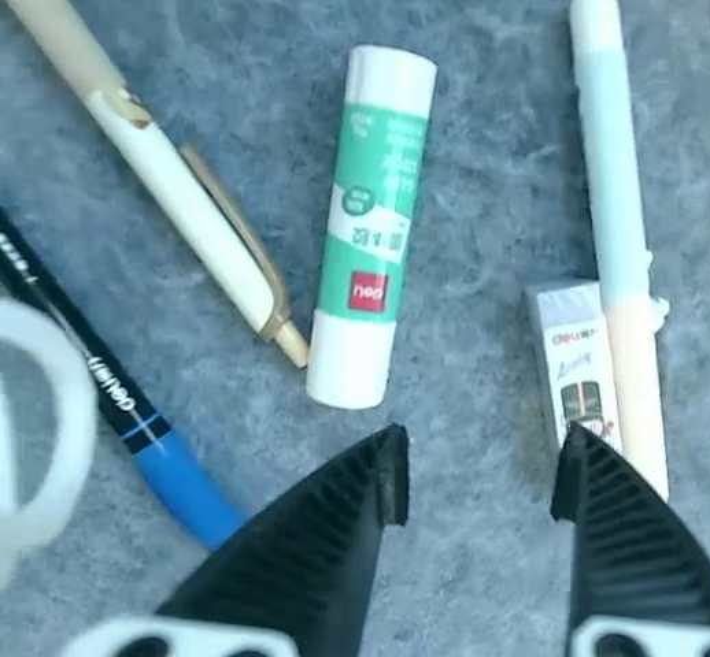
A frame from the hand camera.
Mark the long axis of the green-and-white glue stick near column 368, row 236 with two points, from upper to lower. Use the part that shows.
column 395, row 48 and column 344, row 408
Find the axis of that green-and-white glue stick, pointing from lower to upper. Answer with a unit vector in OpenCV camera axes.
[0.14, -0.96, -0.24]
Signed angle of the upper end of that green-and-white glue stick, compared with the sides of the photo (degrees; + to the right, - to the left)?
8
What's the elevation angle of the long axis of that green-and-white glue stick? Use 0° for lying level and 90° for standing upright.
0°.
